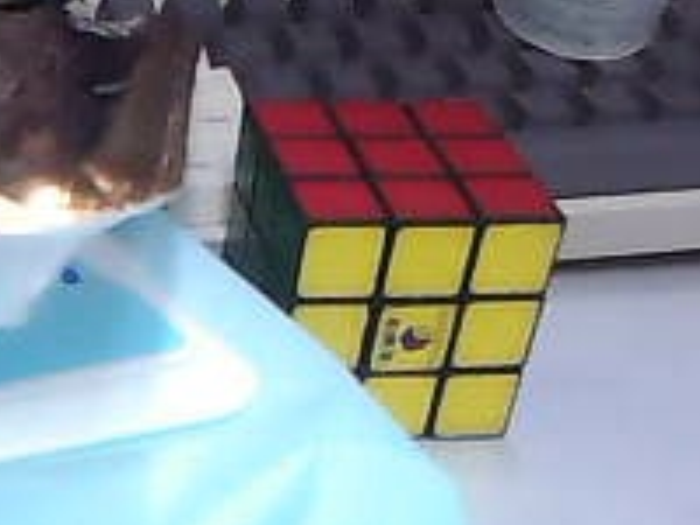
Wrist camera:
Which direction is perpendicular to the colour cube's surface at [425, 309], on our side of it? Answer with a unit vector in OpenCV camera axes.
(0.21, 0.52, -0.83)
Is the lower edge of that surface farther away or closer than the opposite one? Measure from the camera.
farther away
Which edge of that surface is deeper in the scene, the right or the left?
right
